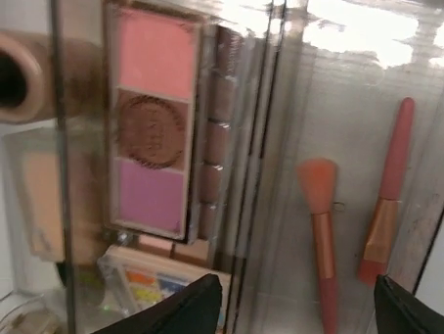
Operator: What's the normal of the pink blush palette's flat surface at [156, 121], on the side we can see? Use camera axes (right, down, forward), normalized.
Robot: (-0.28, 0.26, -0.93)
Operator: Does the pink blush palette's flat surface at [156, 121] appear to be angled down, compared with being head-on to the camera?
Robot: yes
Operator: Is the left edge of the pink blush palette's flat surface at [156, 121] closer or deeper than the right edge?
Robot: deeper
